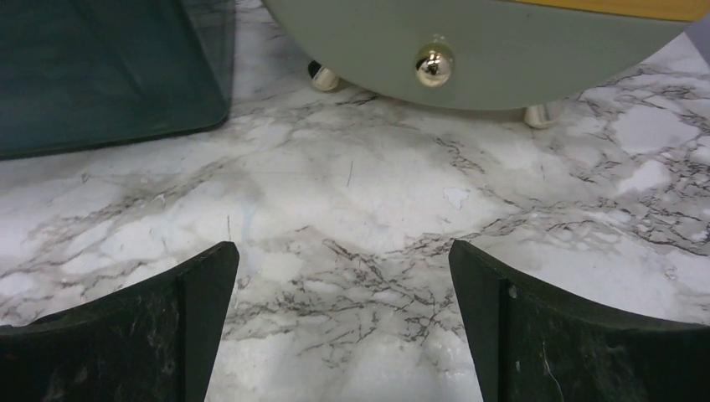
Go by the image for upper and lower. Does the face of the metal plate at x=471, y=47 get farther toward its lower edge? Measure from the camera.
yep

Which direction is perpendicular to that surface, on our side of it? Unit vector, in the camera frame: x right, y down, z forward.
(-0.24, 0.87, -0.44)

